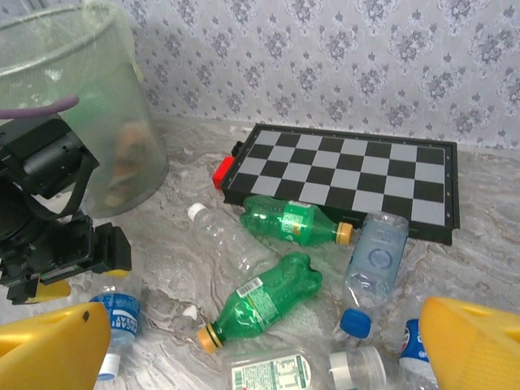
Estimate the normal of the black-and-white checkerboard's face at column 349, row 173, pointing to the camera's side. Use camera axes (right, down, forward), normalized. [-0.16, -0.68, -0.72]
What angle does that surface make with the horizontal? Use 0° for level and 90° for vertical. 0 deg
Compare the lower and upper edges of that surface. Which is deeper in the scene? the upper edge
